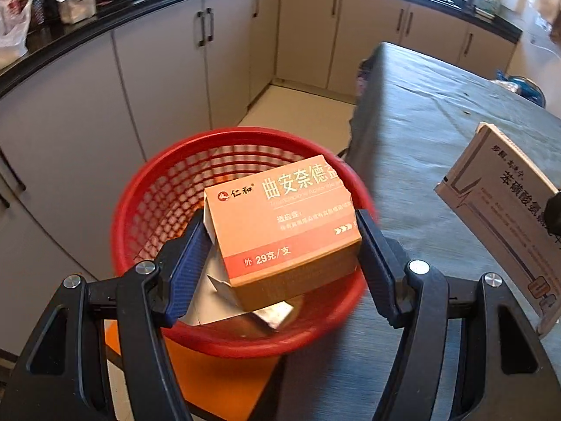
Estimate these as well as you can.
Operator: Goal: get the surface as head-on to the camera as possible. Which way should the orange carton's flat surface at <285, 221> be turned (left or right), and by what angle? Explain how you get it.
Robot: Normal (right, down, forward): (0.02, -0.42, -0.91)
Result: Turn it left by 2 degrees.
